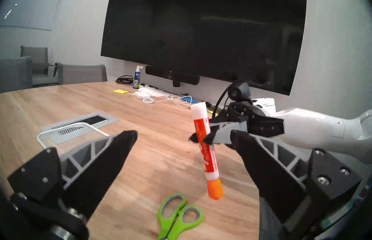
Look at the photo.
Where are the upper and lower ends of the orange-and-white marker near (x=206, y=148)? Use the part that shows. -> (x=196, y=103) and (x=217, y=199)
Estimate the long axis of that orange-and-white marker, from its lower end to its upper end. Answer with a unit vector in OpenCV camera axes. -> [-0.21, -0.97, -0.14]
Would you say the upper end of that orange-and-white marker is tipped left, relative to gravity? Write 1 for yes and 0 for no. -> 1
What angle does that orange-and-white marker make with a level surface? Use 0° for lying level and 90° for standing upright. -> 63 degrees
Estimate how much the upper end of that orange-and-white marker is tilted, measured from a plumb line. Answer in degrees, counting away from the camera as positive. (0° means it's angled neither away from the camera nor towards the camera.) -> 7
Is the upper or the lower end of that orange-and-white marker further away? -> lower
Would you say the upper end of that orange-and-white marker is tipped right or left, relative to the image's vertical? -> left
